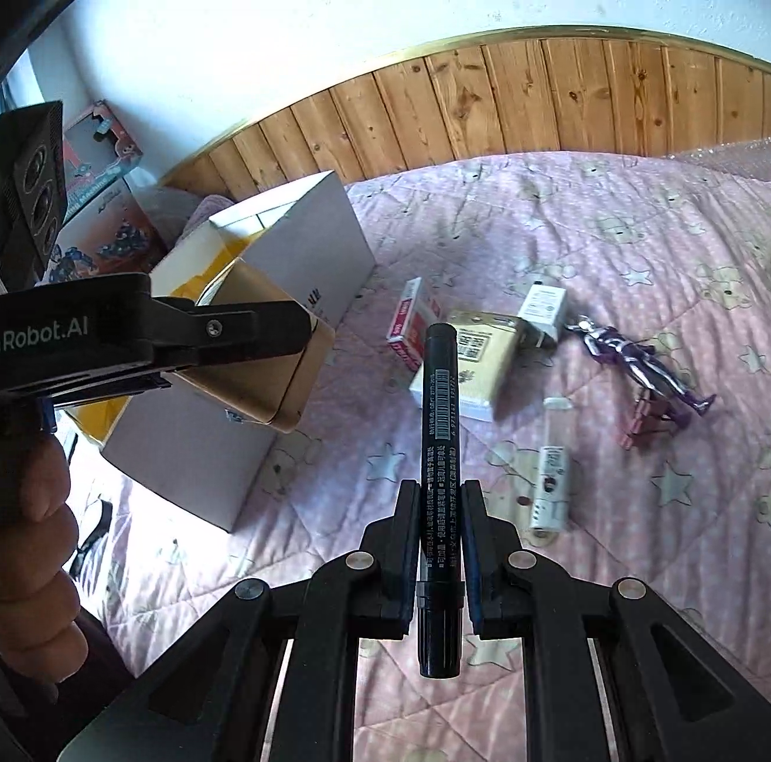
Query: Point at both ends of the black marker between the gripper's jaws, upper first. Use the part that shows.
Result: 439,323 and 440,677
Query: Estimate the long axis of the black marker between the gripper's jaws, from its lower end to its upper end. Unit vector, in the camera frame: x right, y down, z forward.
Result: (0.07, -0.85, 0.51)
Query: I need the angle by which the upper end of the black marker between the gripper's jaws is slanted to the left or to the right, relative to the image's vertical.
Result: 0 degrees.
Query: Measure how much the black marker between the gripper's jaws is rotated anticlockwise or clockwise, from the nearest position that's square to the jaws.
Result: 0 degrees.
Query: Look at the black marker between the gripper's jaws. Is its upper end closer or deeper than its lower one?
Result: Deeper.
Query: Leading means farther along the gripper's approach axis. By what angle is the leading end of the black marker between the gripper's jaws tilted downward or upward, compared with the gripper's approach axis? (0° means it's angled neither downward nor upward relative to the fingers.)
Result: 46 degrees up.
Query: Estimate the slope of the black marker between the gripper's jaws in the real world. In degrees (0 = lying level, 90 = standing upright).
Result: 7 degrees.
